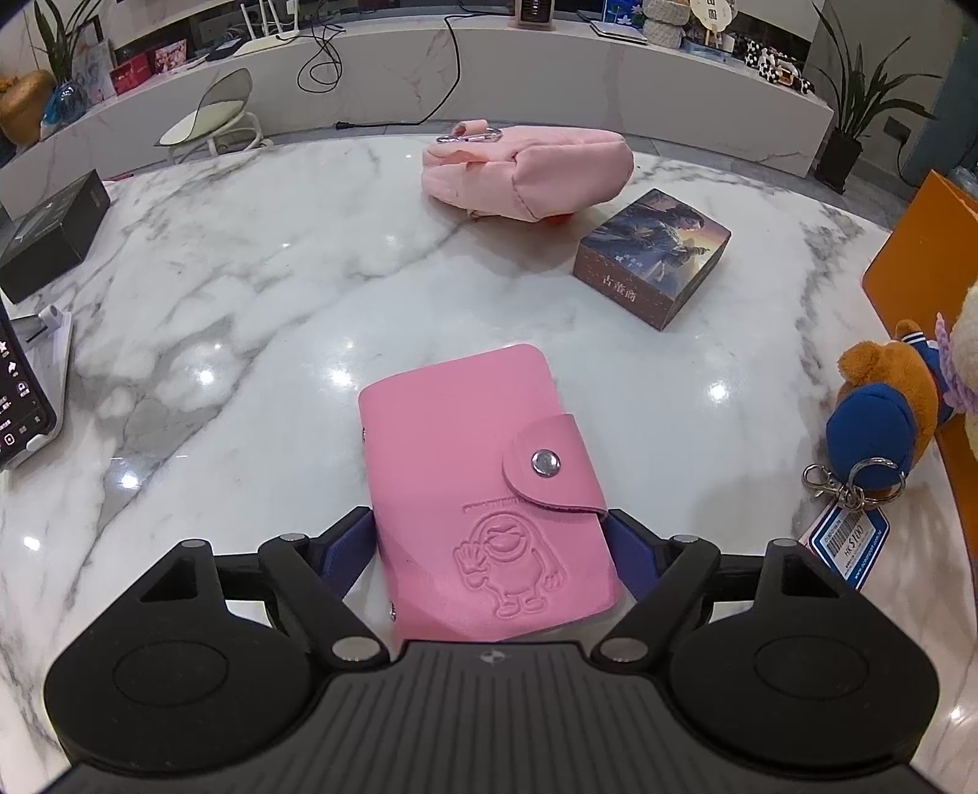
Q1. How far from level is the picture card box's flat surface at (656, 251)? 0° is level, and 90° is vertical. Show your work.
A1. Normal (right, down, forward): [0.03, -0.52, -0.85]
Up: [0.03, -0.53, -0.85]
Result: 0°

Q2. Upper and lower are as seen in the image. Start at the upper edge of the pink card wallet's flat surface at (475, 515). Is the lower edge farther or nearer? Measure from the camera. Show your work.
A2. Normal (right, down, forward): [-0.08, -0.55, -0.83]
Result: nearer

